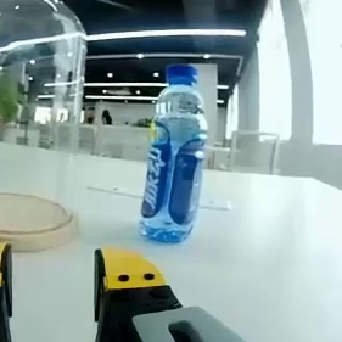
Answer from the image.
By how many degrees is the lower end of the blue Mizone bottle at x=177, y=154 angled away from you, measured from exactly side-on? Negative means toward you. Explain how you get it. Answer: Ends: lower x=163, y=242; upper x=180, y=64
Axis, upper to lower (right, down, forward): [-0.10, 0.99, 0.09]
Result: 2
